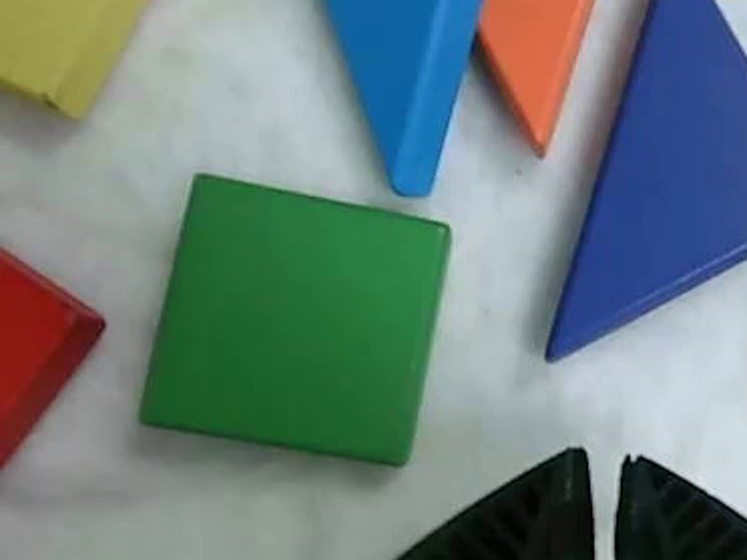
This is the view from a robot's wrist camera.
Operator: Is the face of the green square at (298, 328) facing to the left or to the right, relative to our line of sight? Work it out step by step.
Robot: Normal (right, down, forward): (-0.19, -0.15, -0.97)
Result: left
